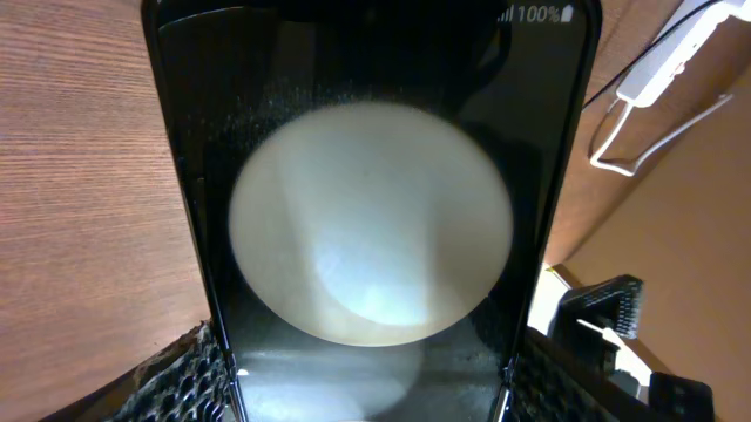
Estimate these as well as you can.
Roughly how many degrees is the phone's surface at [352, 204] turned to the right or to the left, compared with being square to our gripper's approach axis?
To the right by 2°.
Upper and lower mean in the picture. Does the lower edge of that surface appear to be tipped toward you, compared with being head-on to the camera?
No.
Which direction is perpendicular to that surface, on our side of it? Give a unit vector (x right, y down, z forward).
[0.02, 0.39, -0.92]
